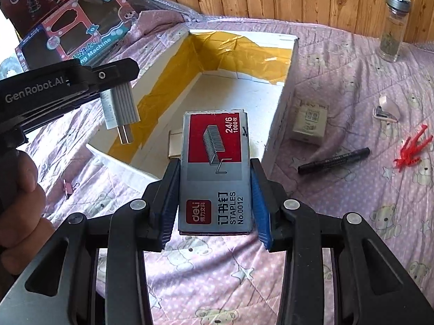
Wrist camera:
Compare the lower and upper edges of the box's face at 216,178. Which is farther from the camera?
upper

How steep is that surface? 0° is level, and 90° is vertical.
17°

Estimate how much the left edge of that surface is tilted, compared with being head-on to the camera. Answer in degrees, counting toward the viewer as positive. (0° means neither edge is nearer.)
-2

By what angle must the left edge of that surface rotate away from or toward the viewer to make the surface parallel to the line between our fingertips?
turn it 3° toward the viewer

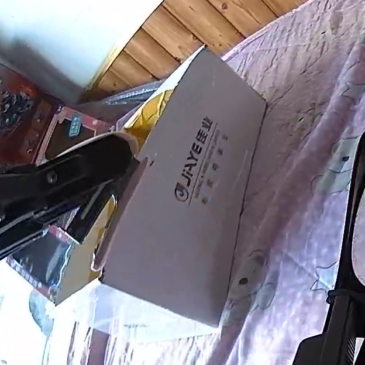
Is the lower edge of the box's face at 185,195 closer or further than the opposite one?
closer

